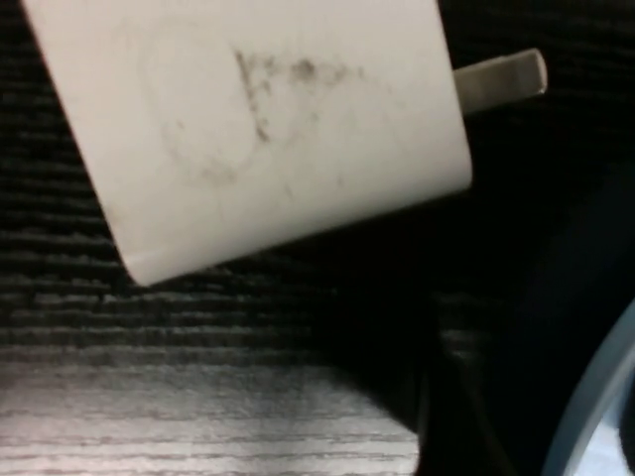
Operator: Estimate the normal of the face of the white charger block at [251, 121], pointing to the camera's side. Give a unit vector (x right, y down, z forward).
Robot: (0.12, 0.15, -0.98)
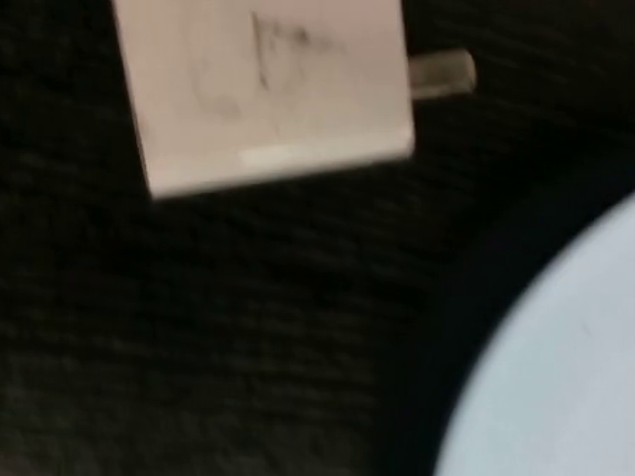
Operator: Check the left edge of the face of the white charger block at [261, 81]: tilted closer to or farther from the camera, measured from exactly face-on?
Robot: closer
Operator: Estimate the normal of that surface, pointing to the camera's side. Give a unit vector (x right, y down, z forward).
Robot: (0.28, 0.04, -0.96)
